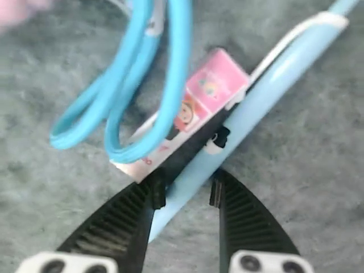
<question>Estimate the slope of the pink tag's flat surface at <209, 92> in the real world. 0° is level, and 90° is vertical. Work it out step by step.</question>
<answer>Normal (right, down, forward): x=-0.08, y=0.35, z=-0.93
Up: x=-0.03, y=0.39, z=-0.92
Result: 4 deg</answer>
